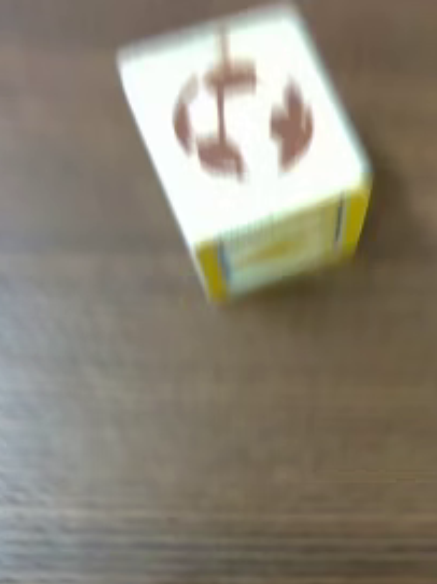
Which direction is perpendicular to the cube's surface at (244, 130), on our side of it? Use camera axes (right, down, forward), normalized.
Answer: x=-0.11, y=-0.30, z=-0.95
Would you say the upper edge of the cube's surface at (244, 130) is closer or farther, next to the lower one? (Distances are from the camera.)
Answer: farther
